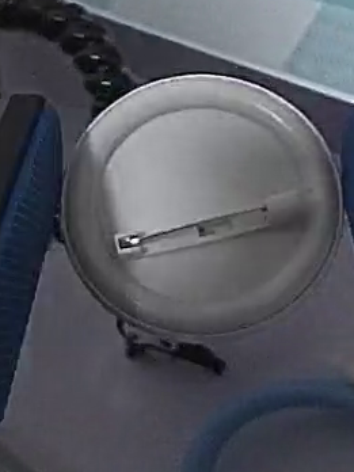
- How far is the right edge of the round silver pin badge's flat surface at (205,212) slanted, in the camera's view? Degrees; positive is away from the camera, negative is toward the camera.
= -1
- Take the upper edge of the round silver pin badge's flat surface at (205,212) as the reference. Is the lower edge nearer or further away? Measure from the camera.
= Nearer
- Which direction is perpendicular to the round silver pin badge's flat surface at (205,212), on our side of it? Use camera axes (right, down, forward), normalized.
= x=-0.05, y=-0.21, z=-0.98
